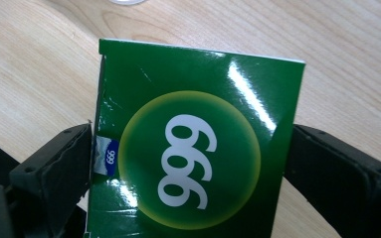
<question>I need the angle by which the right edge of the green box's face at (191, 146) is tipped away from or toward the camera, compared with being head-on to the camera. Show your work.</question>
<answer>Normal (right, down, forward): x=0.02, y=0.11, z=-0.99
Result: Away by 1 deg</answer>
